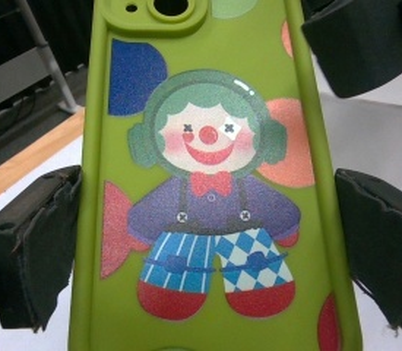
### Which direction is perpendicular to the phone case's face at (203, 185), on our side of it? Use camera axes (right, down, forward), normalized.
x=0.09, y=-0.30, z=-0.95

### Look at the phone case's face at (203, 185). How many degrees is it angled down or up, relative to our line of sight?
up by 16°

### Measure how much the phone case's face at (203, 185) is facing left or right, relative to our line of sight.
right by 6°

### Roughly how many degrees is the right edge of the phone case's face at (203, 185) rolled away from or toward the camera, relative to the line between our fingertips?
away from the camera by 1°

